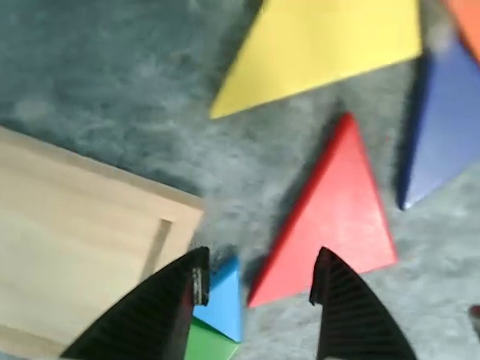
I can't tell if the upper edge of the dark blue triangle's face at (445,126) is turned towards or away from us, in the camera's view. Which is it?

Towards.

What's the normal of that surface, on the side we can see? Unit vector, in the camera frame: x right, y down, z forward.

x=-0.04, y=0.45, z=-0.89

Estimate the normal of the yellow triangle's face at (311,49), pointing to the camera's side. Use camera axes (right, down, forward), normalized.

x=0.01, y=0.44, z=-0.90

